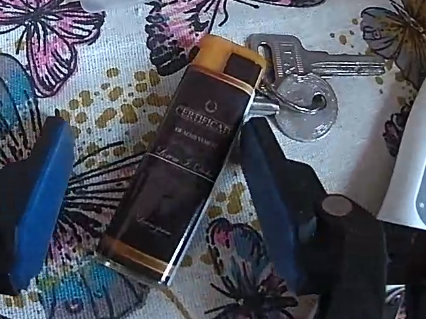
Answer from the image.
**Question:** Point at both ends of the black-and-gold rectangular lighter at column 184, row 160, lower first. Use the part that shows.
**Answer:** column 127, row 274 and column 235, row 42

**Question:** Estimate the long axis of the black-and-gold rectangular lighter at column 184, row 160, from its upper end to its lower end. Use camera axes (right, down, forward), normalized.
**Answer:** (-0.37, 0.89, -0.28)

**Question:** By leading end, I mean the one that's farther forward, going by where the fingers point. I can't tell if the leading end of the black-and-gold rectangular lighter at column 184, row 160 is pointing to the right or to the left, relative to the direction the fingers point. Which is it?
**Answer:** right

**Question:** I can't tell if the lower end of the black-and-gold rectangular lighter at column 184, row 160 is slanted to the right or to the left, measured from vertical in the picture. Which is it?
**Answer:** left

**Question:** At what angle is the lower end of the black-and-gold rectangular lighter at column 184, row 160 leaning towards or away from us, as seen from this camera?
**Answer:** 16° towards

